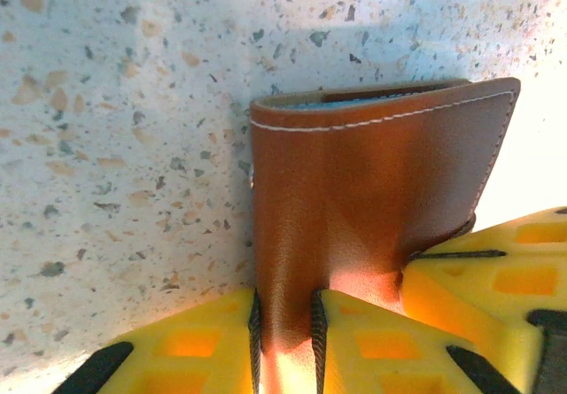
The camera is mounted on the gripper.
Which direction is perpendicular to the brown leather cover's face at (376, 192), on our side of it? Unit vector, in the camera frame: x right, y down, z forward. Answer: (0.48, 0.47, -0.74)
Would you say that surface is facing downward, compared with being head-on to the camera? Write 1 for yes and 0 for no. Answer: 1
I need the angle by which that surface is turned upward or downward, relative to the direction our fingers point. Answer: 3 deg down
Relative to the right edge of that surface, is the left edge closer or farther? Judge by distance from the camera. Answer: closer
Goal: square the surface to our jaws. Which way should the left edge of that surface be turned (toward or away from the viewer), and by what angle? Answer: turn it 30 deg away from the viewer
